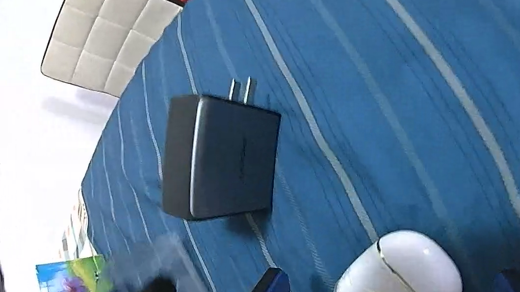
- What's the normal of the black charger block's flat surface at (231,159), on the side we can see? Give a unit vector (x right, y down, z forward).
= (0.74, 0.11, -0.67)
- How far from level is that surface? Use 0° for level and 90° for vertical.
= 89 degrees
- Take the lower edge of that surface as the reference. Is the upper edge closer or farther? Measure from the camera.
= closer
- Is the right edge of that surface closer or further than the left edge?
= further
